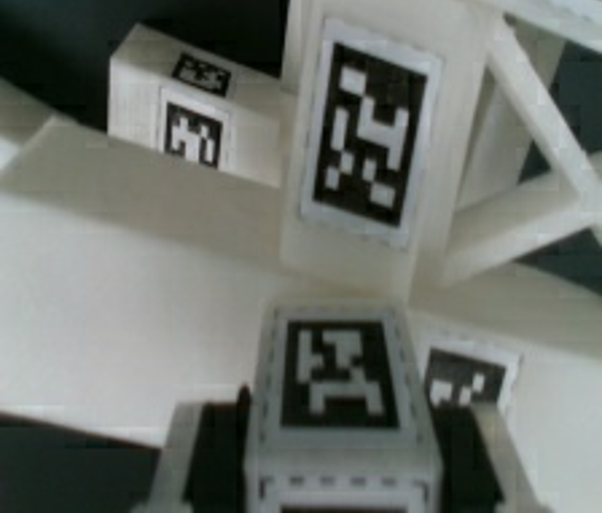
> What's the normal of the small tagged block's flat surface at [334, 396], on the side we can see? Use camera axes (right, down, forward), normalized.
(0.01, -0.87, -0.49)
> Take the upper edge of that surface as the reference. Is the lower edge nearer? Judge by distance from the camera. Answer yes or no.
yes
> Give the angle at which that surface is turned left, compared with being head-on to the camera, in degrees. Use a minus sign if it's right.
-4
